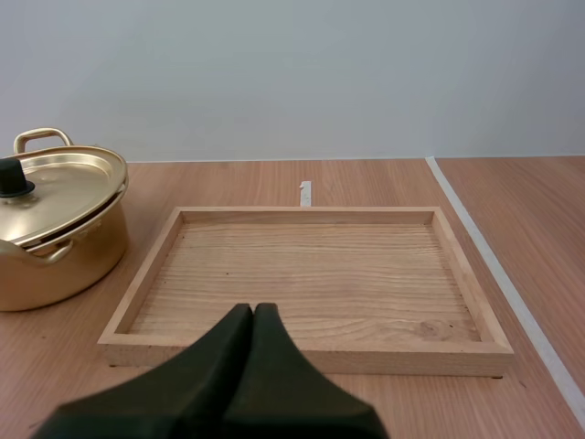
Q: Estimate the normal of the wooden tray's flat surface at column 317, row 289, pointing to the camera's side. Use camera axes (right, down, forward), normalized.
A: x=-0.04, y=-0.81, z=-0.59
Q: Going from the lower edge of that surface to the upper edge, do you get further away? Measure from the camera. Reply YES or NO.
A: YES
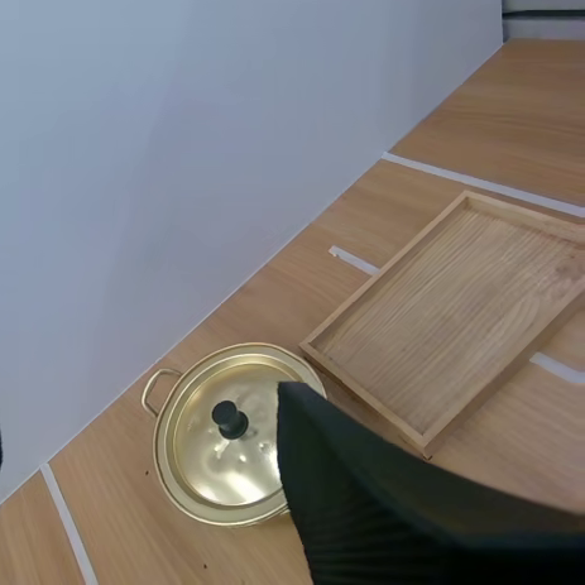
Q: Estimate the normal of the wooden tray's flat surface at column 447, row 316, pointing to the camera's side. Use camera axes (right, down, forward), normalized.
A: x=-0.32, y=-0.59, z=-0.74
